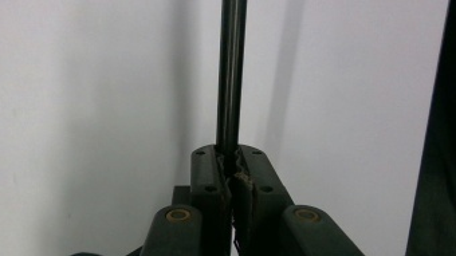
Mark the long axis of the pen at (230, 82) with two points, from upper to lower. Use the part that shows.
(235, 0) and (226, 154)
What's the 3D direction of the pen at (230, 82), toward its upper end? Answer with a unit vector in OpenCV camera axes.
(0.05, -0.97, -0.22)
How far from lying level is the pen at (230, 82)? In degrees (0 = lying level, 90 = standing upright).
16°
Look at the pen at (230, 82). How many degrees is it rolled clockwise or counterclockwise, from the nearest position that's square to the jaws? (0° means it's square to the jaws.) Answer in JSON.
{"direction": "CW", "degrees": 1}
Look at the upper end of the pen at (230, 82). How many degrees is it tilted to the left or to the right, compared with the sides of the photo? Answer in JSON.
{"direction": "right", "degrees": 3}
